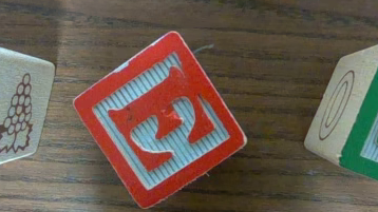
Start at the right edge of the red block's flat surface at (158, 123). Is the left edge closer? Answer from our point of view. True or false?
False

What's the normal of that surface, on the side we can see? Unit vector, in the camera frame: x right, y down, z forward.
[-0.08, 0.02, -1.00]

